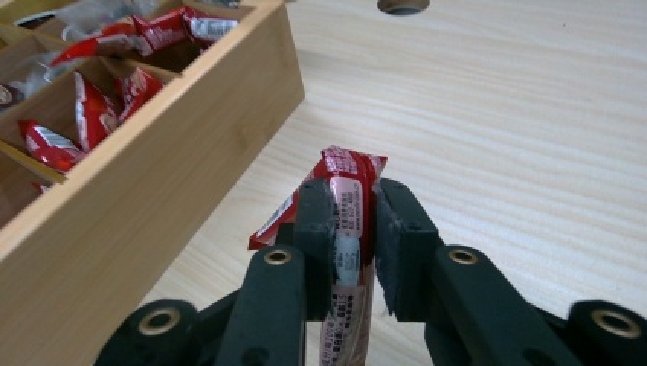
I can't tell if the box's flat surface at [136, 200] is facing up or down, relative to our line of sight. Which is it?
Down
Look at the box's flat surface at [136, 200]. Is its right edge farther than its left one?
Yes
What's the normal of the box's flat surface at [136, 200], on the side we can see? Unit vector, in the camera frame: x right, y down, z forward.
[0.87, 0.33, -0.37]
